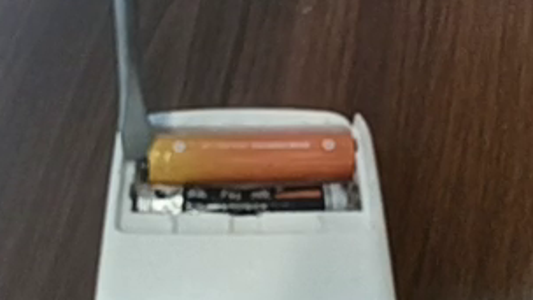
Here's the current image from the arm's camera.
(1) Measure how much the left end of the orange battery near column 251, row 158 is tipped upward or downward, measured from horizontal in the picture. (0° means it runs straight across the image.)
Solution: Down by 2 degrees.
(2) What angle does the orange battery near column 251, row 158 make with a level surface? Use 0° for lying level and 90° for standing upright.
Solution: 38 degrees.
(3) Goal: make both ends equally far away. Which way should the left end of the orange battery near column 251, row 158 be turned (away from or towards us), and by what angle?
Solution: Turn it away from us by 1 degree.
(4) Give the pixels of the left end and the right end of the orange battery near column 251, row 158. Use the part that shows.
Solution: column 147, row 161 and column 355, row 155
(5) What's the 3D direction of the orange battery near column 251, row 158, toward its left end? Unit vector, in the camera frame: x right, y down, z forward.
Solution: (-1.00, 0.03, -0.04)
